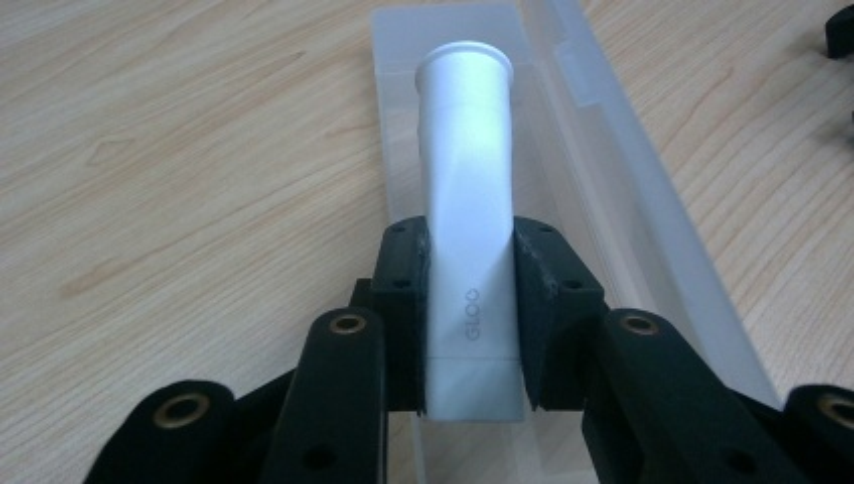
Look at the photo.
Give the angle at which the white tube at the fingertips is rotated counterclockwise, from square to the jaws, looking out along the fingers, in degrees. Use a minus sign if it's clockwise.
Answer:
0
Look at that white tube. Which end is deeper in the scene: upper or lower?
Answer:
upper
